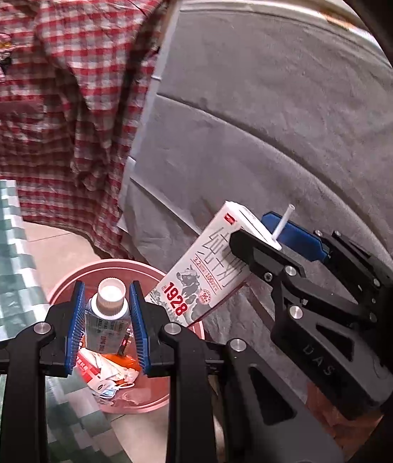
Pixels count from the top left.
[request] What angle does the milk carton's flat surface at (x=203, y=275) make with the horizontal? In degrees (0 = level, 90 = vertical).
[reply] 77 degrees
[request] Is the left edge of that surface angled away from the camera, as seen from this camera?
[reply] Yes
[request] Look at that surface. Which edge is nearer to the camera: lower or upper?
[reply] Upper
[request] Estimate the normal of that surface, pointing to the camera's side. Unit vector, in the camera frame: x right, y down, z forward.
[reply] (-0.50, 0.08, -0.86)
